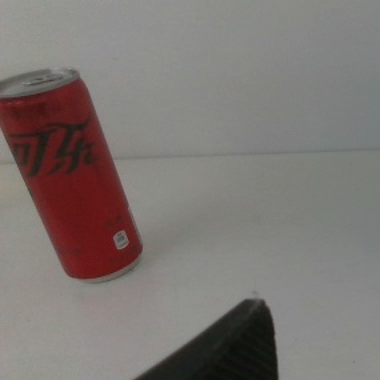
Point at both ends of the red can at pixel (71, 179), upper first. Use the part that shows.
(26, 73) and (113, 278)
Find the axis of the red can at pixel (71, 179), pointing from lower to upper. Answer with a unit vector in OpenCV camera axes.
x=-0.27, y=-0.87, z=-0.42
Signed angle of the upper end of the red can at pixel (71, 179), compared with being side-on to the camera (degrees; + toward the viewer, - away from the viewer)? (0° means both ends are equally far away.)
21
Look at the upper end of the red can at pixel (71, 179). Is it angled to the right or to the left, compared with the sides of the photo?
Left
